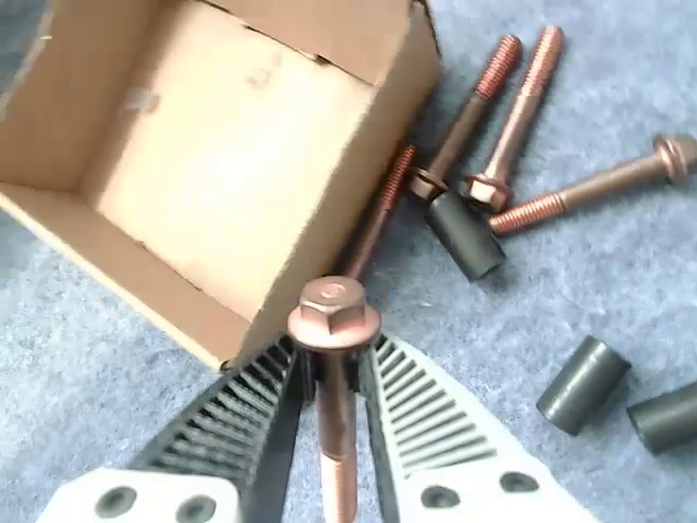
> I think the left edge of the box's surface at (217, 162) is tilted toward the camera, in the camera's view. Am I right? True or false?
false
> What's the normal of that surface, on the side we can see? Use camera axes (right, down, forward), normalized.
x=-0.30, y=-0.04, z=-0.95
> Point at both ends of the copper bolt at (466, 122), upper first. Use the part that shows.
(518, 38) and (420, 197)
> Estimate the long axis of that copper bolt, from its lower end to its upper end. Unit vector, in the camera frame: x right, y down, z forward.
x=0.53, y=-0.85, z=-0.02
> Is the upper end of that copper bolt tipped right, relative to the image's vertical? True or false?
true
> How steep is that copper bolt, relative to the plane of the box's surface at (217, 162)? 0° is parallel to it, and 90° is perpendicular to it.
6°
